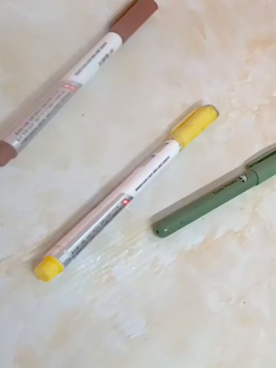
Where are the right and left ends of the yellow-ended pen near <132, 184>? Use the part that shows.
<212, 106> and <37, 277>
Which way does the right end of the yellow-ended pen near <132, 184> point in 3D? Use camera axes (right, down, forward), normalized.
[0.60, -0.61, 0.52]
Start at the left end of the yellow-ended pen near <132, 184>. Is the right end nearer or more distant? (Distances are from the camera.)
more distant
